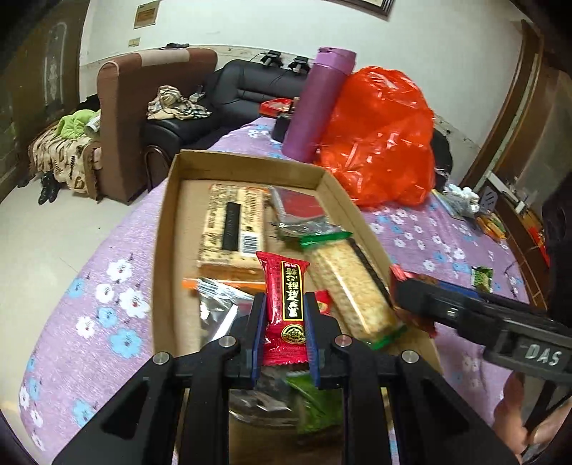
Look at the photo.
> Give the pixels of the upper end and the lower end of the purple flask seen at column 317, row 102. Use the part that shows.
column 340, row 46 and column 295, row 159
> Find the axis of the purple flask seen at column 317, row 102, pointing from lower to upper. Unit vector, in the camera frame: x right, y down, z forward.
(0.32, -0.76, -0.56)
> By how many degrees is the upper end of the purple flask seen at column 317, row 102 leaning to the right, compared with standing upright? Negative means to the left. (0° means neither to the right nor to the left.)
1
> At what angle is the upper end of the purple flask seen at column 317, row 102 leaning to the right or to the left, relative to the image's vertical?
To the right by 22°
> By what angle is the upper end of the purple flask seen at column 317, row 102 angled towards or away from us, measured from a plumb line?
Away from us by 9°
